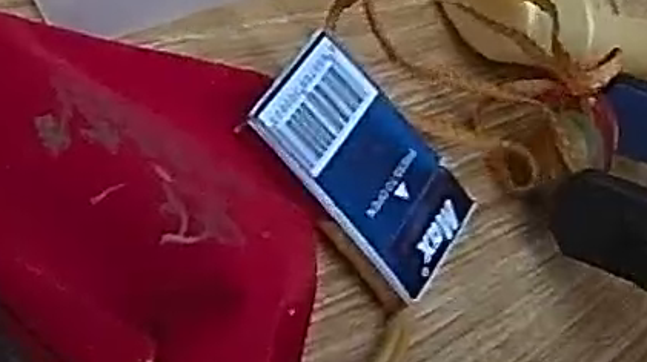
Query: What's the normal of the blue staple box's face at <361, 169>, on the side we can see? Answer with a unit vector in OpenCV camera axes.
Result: [0.54, -0.33, -0.78]
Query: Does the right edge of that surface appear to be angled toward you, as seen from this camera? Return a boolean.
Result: False
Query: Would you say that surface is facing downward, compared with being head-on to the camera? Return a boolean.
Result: False
